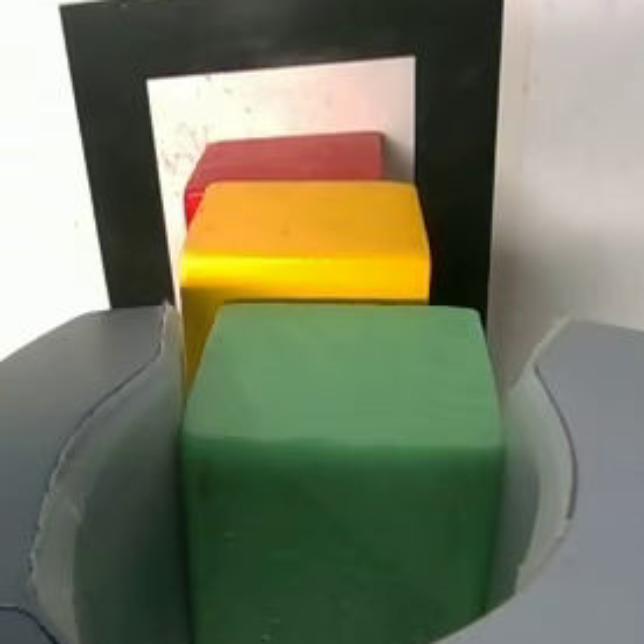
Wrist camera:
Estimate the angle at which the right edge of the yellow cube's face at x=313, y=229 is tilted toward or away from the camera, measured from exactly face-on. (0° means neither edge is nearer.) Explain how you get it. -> Normal (right, down, forward): x=0.03, y=-0.90, z=-0.44
Result: 3 deg away
